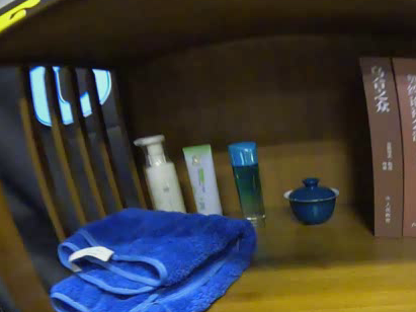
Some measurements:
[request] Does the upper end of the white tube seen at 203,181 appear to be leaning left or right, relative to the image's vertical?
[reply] left
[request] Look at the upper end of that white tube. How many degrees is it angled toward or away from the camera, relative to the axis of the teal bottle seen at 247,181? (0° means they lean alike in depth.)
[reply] 14 degrees away from the camera
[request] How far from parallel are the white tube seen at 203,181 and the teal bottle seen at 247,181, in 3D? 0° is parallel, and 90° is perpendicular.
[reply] 14 degrees
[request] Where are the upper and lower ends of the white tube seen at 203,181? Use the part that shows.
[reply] 196,145 and 210,217
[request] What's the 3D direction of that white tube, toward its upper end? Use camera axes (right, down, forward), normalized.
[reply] x=-0.17, y=-0.98, z=0.05
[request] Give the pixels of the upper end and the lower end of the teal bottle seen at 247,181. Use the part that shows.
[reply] 240,142 and 255,221
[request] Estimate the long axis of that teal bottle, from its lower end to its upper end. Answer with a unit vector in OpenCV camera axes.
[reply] x=-0.20, y=-0.96, z=-0.19
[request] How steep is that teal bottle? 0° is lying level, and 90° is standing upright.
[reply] 86 degrees
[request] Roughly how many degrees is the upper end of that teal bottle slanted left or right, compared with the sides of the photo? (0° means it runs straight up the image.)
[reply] 11 degrees left
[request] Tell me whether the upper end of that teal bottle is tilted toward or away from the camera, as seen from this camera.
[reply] toward the camera
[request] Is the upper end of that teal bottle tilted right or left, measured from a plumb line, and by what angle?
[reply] 1 degree right
